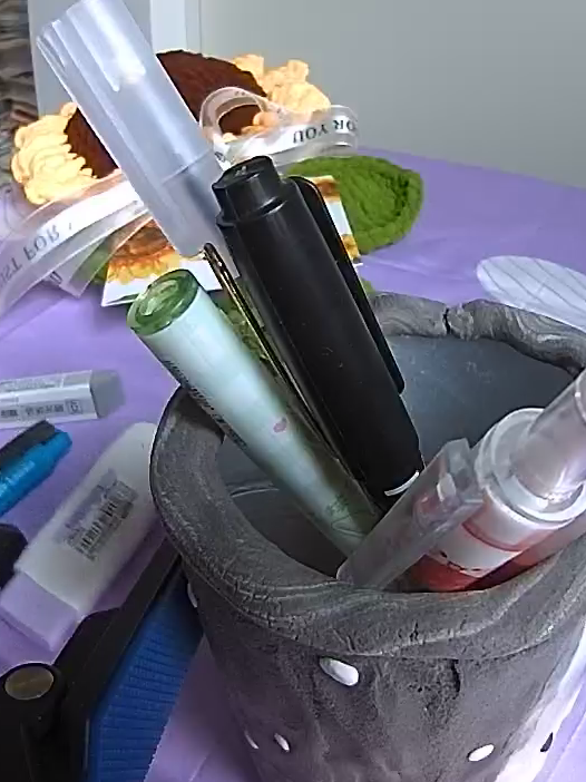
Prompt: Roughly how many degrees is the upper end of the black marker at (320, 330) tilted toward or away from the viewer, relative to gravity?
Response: Away by 12 degrees.

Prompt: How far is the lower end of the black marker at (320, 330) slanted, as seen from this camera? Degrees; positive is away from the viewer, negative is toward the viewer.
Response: 20

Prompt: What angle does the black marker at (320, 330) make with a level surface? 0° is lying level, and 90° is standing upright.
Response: 64 degrees.

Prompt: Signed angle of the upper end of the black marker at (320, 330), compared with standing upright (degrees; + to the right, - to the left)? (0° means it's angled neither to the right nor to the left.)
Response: -23

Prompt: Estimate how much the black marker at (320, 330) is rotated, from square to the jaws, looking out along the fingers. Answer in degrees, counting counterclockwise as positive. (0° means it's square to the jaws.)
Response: 22

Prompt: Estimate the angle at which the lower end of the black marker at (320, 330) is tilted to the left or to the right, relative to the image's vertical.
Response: Right by 26 degrees.

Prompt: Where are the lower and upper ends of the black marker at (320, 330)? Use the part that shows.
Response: (401, 496) and (242, 163)

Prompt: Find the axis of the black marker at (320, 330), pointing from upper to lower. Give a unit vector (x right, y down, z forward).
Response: x=0.43, y=0.82, z=0.38

